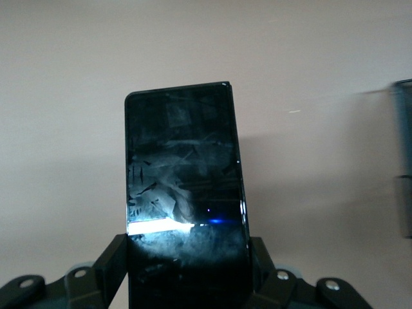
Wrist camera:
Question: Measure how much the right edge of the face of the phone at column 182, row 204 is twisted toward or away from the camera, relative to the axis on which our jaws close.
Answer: 4° toward.

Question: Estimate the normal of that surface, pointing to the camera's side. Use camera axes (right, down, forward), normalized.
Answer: (-0.07, -0.19, -0.98)

